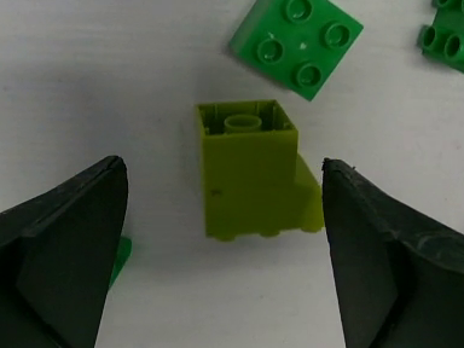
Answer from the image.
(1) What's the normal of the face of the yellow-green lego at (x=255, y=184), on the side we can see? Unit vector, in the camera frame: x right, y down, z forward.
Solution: (0.12, 0.44, -0.89)
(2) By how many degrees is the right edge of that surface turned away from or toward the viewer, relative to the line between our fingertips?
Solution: away by 8°
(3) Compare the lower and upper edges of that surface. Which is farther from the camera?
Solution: lower
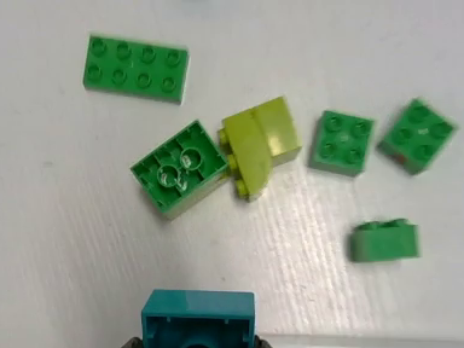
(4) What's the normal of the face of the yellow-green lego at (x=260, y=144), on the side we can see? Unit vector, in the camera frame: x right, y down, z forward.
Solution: (0.00, -0.22, -0.98)
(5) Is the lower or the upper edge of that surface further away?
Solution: upper
